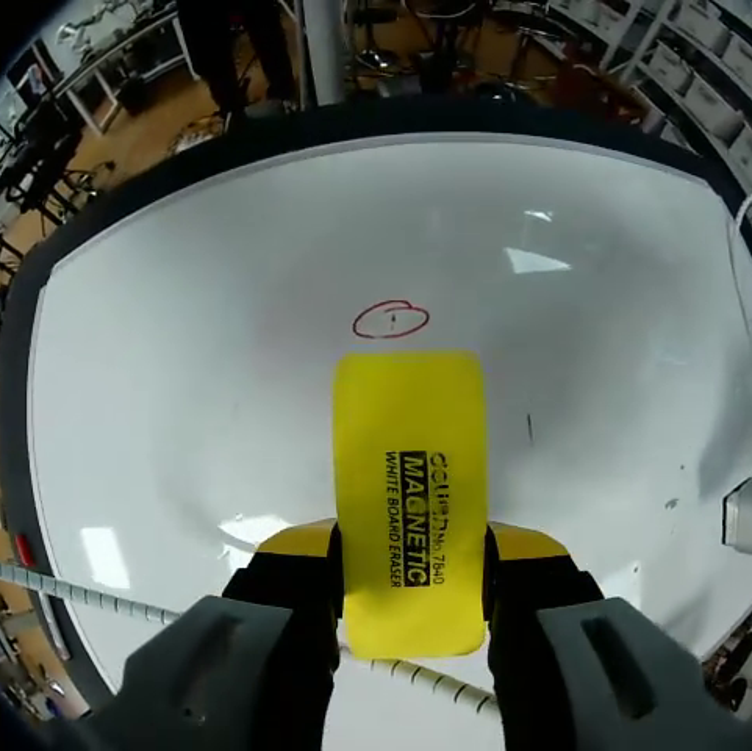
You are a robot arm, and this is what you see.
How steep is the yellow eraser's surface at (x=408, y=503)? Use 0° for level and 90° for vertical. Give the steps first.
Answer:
Normal (right, down, forward): [-0.08, -0.22, -0.97]
Up: [-0.05, -0.19, -0.98]
Result: 3 degrees
